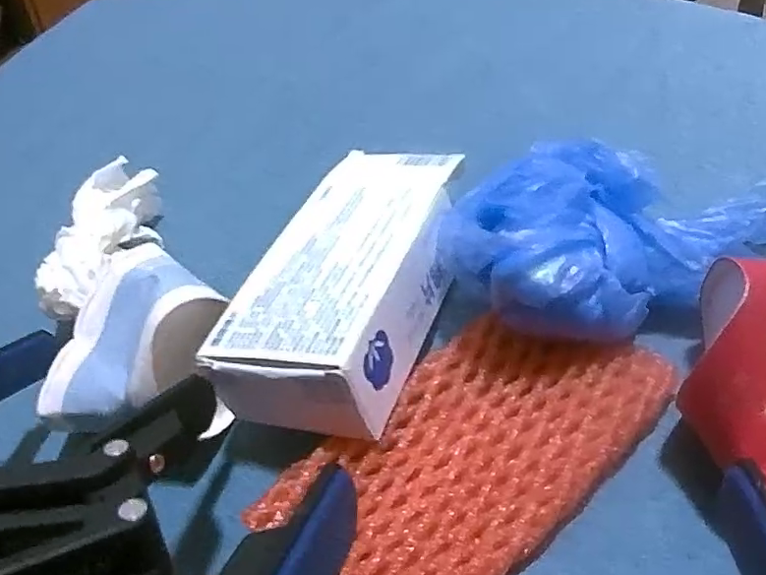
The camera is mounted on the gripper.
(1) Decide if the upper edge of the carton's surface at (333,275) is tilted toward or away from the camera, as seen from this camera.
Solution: Away
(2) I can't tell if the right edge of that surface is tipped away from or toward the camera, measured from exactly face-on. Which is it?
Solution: Toward
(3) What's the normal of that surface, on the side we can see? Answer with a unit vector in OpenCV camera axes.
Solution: [-0.30, -0.75, -0.59]
